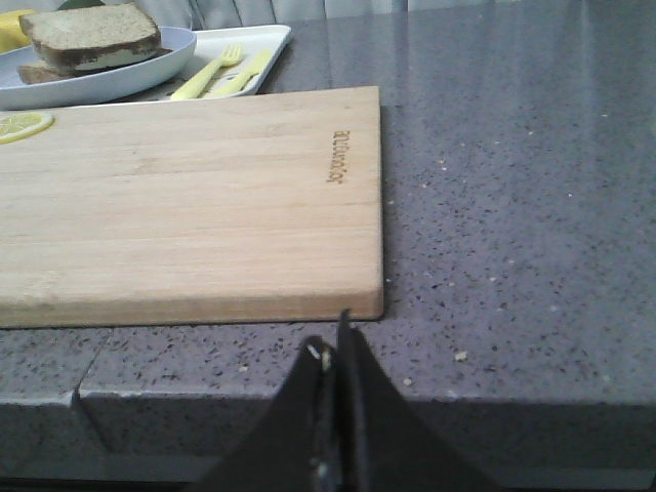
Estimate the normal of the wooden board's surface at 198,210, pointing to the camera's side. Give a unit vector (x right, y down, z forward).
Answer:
x=-0.10, y=-0.81, z=-0.58
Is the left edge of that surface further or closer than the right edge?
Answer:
Further.
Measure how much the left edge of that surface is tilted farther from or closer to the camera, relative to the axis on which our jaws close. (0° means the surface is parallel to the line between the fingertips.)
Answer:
Farther from the camera by 4 deg.
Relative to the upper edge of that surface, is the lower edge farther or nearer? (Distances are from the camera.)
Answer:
Nearer.
